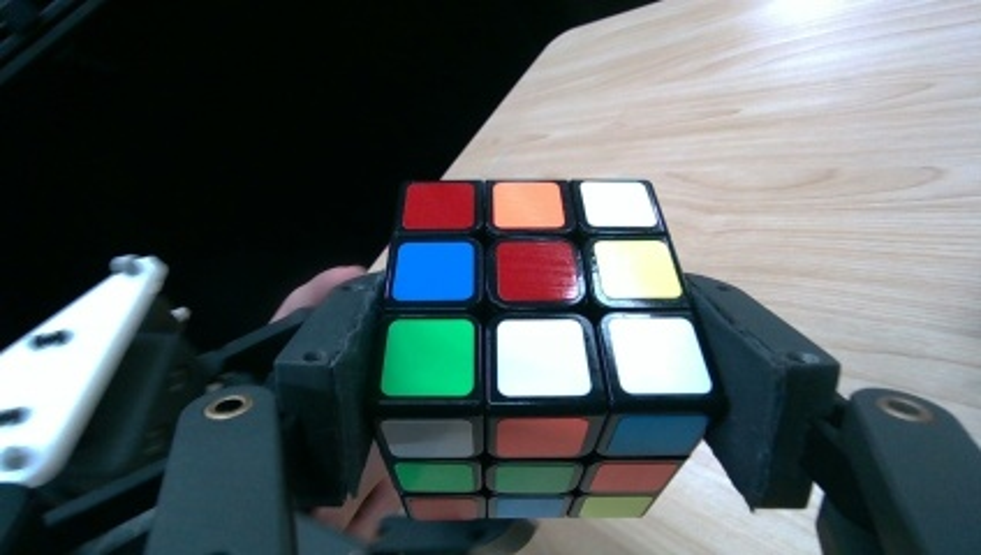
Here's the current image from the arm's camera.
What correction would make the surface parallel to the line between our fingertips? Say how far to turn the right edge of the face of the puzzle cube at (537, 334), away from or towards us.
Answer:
0°
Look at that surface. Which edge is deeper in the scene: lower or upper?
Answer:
the upper edge
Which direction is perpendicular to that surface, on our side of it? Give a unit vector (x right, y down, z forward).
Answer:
x=0.01, y=-0.60, z=-0.80
